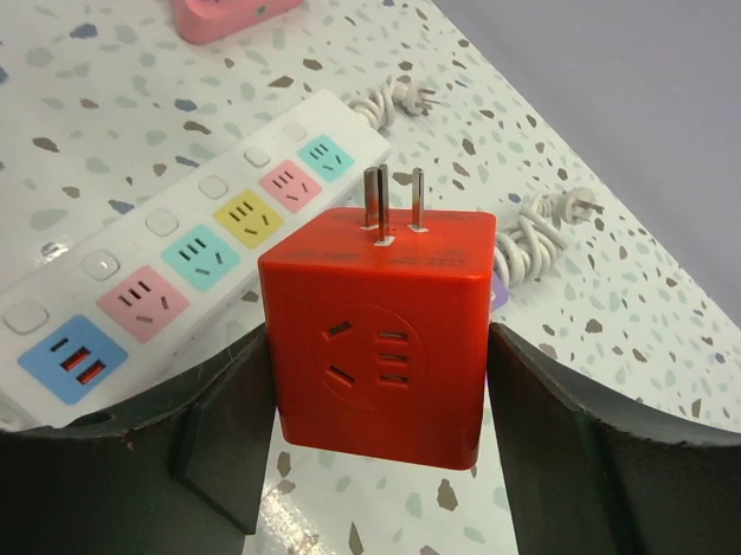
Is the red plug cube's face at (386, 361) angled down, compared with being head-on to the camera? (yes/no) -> yes
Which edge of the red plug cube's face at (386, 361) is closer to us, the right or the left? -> right
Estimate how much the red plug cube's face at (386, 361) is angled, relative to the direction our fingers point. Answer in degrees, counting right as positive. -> -13
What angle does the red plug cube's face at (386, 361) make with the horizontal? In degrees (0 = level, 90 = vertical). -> 62°
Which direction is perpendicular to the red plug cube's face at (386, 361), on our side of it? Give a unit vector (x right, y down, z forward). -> [-0.24, 0.39, -0.89]
